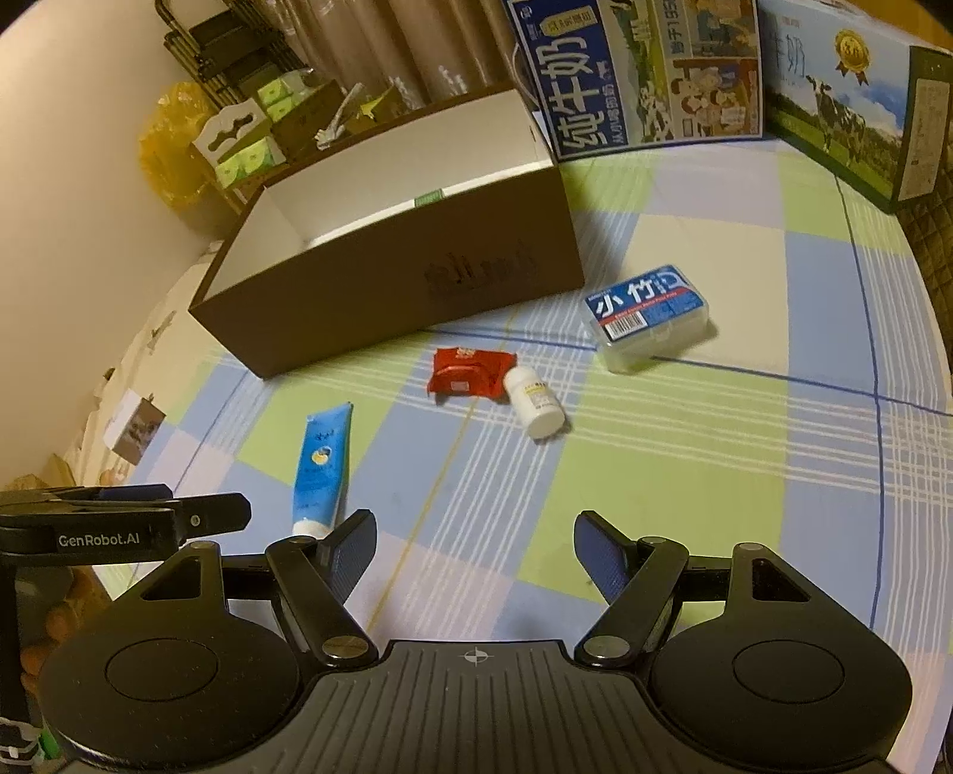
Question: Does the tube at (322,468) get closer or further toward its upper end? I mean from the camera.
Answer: further

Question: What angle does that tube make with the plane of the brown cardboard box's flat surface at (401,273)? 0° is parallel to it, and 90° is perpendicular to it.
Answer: 73°

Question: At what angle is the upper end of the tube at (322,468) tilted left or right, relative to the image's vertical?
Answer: 8° right

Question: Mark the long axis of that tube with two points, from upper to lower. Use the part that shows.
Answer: (333,399) and (314,538)

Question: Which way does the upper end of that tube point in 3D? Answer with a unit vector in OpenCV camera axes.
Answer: (-0.13, -0.62, 0.77)

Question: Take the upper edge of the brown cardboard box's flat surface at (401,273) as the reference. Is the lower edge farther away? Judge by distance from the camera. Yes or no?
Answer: yes

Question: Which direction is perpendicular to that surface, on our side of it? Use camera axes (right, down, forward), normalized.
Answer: (0.05, 0.82, -0.57)

